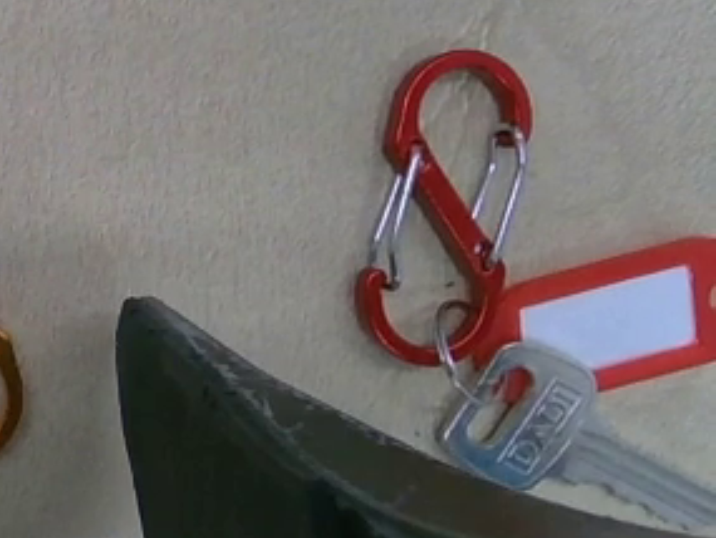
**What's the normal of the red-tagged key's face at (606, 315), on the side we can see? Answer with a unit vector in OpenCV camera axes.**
(0.47, 0.18, -0.86)

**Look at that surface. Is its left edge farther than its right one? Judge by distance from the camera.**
No.

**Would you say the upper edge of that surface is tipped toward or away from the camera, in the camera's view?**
Toward.

